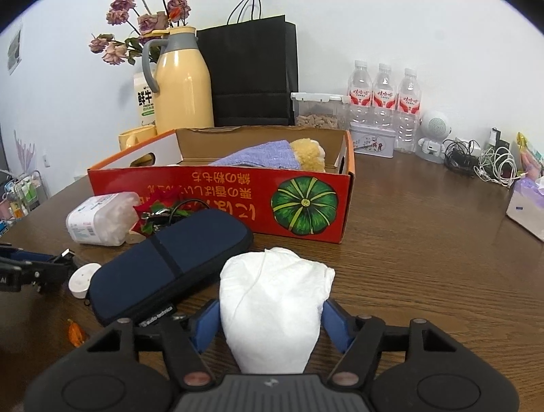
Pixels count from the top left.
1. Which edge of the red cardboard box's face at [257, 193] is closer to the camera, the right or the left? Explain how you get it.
Normal (right, down, forward): (-0.25, 0.48, -0.84)
Result: right
